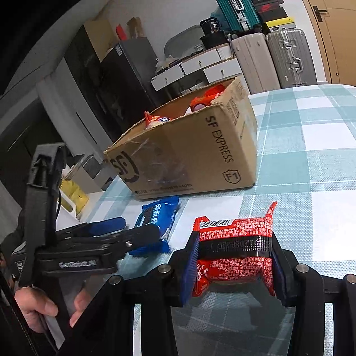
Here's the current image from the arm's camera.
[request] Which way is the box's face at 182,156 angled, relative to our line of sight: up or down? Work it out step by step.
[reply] Normal (right, down, forward): (-0.38, 0.68, -0.63)
Result: down
